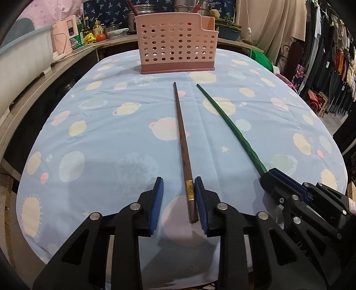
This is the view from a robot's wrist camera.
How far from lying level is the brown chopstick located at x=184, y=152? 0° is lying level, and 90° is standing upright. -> 2 degrees
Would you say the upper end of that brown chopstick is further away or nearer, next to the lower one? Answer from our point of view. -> further away
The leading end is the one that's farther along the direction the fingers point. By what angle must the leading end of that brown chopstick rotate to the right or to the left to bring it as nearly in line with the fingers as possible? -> turn it right by 6 degrees
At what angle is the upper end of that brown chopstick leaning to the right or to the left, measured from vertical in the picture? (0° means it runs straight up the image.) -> left by 8 degrees
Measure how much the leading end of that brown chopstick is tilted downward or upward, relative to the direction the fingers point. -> up by 35 degrees
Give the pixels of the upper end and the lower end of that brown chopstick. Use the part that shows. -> x=174, y=82 and x=194, y=223
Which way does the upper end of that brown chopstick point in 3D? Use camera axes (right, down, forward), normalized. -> x=-0.08, y=-0.77, z=0.63
